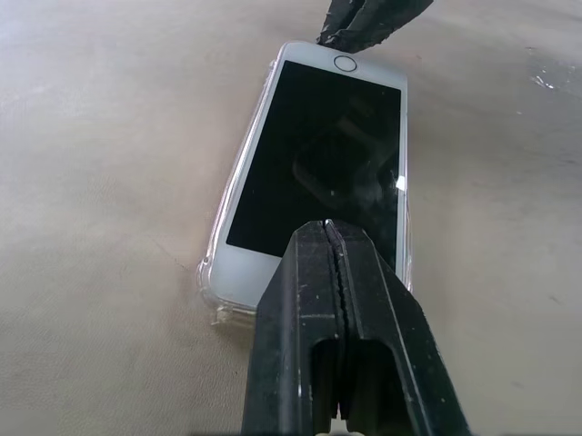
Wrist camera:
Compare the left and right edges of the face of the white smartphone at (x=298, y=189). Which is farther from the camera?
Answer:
The right edge
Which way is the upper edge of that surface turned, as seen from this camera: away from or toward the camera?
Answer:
Away from the camera
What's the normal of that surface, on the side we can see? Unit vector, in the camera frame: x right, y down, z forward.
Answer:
[0.18, -0.51, -0.84]
